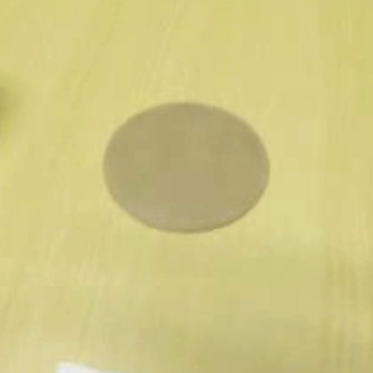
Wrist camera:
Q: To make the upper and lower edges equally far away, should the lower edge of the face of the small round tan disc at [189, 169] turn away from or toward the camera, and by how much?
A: Turn it away from the camera by 35°
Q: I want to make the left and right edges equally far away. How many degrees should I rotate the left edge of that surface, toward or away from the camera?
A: Turn it away from the camera by 1°
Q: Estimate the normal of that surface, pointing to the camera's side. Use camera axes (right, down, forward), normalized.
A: [0.01, -0.54, -0.84]
